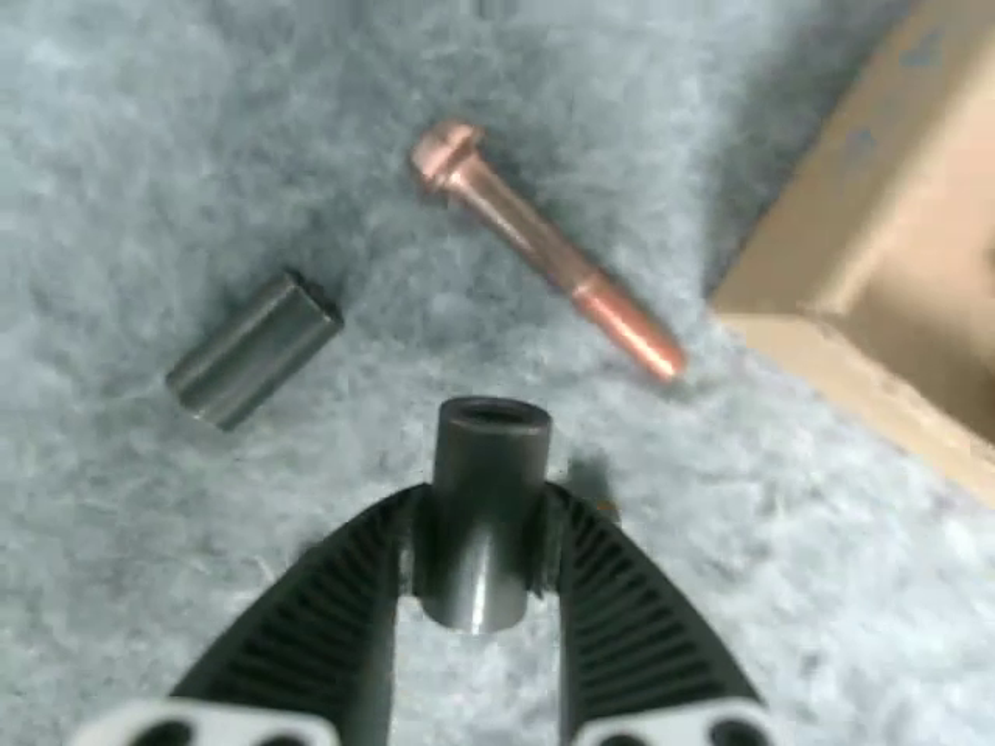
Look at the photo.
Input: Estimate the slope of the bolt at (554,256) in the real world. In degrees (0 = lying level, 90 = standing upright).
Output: 4°
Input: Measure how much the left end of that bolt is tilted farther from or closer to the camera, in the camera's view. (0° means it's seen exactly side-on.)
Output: 8° closer to the camera
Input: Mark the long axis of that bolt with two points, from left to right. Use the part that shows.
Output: (420,137) and (683,371)
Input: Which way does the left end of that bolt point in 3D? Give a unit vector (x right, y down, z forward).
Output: x=-0.76, y=-0.63, z=-0.17
